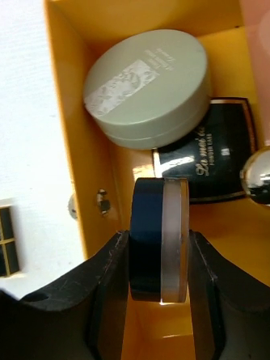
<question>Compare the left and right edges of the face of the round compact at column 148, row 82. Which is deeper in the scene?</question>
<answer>the left edge</answer>
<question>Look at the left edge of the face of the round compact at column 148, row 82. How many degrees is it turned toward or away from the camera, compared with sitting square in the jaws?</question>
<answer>11° away from the camera</answer>
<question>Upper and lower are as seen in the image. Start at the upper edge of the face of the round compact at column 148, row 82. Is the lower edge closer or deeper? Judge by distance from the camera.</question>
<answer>closer</answer>
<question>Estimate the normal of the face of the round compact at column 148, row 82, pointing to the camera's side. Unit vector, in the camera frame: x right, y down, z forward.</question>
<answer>x=-0.27, y=-0.39, z=-0.88</answer>
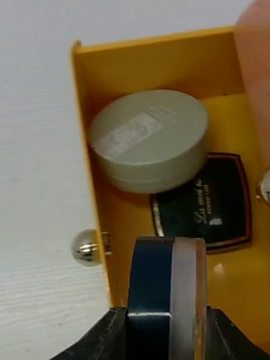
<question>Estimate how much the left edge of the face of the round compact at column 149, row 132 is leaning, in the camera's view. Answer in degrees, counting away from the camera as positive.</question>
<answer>6</answer>
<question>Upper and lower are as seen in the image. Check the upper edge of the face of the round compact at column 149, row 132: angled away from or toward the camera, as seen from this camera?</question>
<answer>away from the camera</answer>
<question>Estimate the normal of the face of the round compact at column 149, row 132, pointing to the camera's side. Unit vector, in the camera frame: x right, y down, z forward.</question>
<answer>x=-0.10, y=-0.65, z=-0.75</answer>
